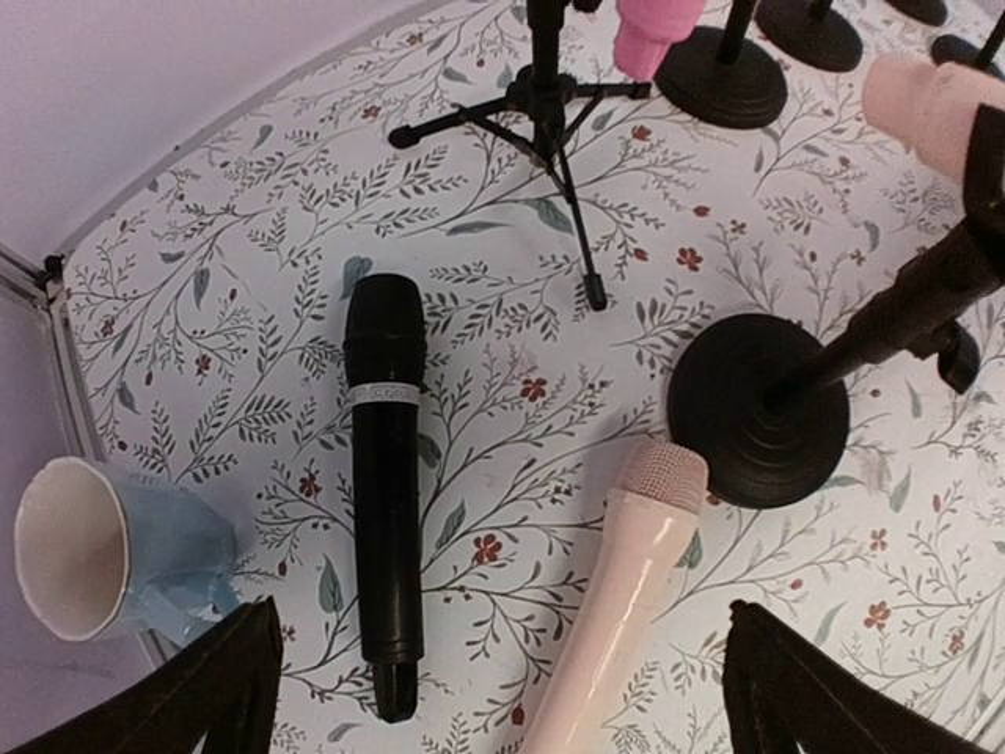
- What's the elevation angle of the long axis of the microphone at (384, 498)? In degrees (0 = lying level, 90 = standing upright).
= 5°
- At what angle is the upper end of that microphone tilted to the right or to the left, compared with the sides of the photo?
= 2° left
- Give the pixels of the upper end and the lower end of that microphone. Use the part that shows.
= (384, 275) and (398, 721)
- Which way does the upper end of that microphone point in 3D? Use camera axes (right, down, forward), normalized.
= [-0.04, -0.98, 0.20]
